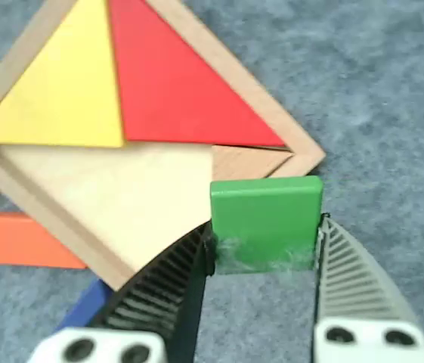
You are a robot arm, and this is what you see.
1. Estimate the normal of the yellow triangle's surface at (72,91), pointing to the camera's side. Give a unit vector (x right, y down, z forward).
x=-0.17, y=0.25, z=-0.95
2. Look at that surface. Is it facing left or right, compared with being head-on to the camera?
Left
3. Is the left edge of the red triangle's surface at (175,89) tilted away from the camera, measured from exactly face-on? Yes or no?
Yes
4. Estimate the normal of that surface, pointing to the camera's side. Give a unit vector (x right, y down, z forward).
x=-0.14, y=0.24, z=-0.96
